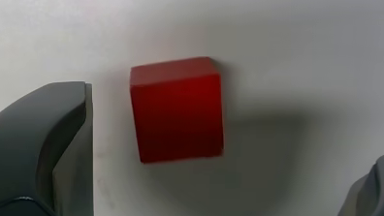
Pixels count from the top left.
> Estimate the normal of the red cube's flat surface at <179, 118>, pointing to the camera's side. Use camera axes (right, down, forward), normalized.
[0.16, 0.34, -0.93]
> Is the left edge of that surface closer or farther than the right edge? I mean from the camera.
Closer.
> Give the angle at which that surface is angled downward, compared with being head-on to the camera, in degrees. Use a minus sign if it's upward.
22
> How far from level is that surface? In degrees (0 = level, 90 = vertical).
1 degree.
